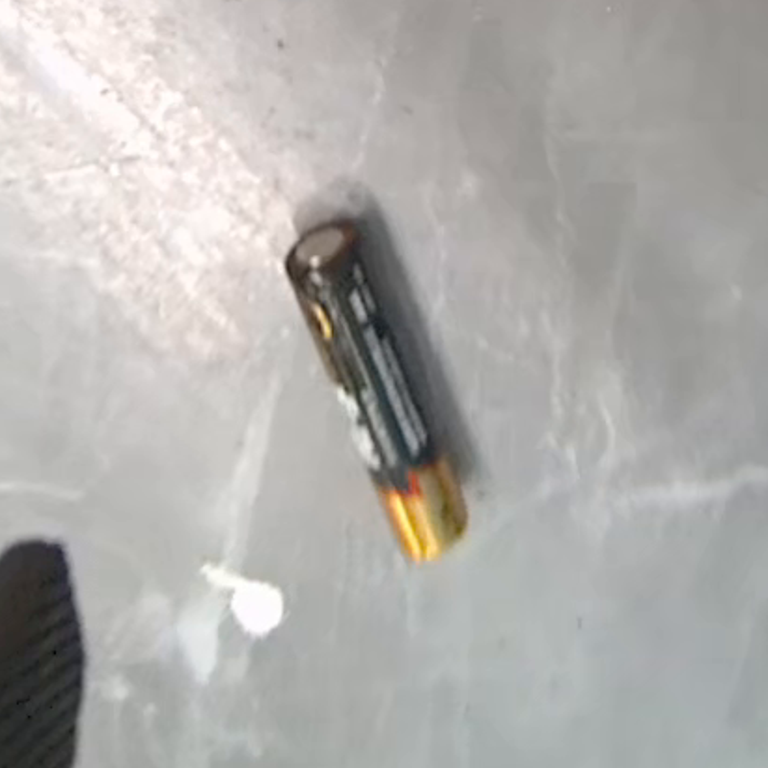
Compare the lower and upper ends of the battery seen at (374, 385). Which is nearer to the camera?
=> upper
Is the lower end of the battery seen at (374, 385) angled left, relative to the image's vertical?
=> no
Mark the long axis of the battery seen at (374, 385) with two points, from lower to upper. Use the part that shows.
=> (443, 553) and (309, 227)
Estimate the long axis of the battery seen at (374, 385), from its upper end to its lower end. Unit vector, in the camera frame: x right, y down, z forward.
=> x=0.36, y=0.76, z=0.55
